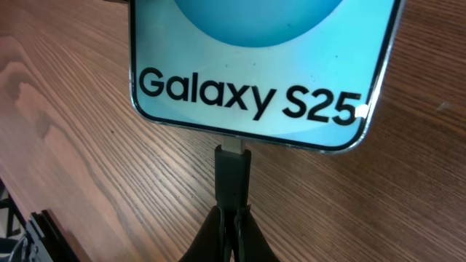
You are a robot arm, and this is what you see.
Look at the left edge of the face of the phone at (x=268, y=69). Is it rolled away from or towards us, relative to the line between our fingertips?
Away from us
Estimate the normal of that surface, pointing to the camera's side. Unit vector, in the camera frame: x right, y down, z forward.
x=-0.22, y=0.26, z=-0.94
